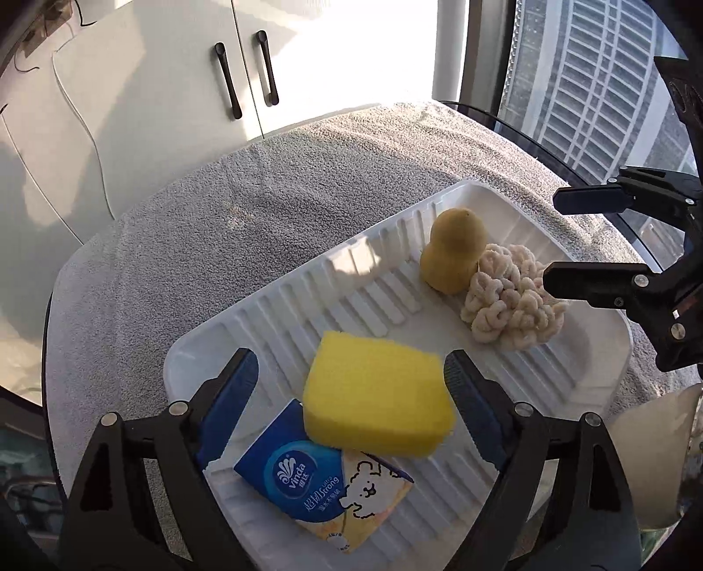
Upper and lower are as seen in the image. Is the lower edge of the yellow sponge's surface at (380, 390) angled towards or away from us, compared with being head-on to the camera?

Towards

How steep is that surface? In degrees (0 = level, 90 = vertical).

25 degrees

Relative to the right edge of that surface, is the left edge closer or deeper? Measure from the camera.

Closer

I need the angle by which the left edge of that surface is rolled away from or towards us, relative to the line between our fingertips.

6 degrees towards

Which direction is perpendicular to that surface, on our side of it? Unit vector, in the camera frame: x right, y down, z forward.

(0.11, -0.81, -0.58)

